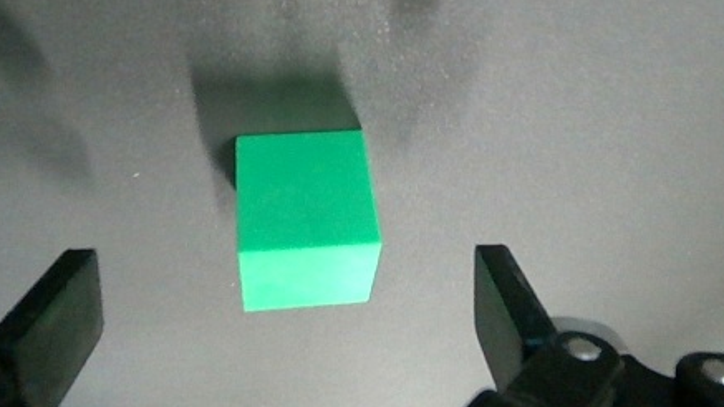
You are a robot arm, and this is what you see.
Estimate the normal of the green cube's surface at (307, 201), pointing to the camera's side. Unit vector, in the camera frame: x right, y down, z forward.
[0.09, -0.46, -0.88]
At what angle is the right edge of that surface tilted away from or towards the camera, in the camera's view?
1 degree away
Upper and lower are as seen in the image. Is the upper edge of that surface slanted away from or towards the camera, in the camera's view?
away
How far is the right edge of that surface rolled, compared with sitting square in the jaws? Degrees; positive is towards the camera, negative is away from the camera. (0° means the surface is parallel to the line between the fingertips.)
-4
